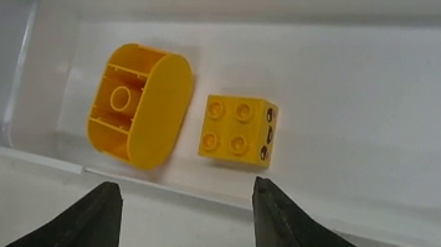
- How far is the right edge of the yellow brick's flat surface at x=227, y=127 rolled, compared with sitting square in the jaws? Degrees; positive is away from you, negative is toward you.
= -30
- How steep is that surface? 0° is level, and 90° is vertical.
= 1 degree.
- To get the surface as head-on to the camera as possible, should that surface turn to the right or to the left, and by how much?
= Turn it 28 degrees right.
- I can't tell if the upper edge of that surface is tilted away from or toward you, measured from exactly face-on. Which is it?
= Away.
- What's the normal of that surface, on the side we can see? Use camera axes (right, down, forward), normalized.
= x=-0.47, y=-0.18, z=-0.86
